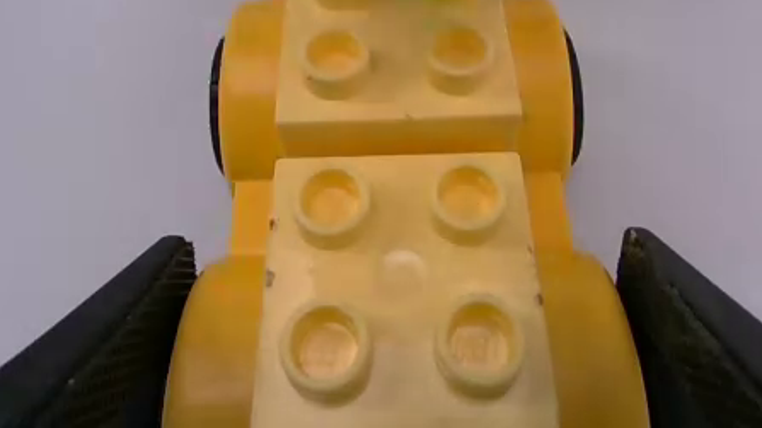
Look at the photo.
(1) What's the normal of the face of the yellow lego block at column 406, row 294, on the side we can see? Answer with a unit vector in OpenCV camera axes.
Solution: (-0.01, -0.36, -0.93)
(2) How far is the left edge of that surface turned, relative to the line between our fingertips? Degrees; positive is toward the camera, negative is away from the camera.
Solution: 1
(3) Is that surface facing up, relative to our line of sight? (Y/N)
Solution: Y
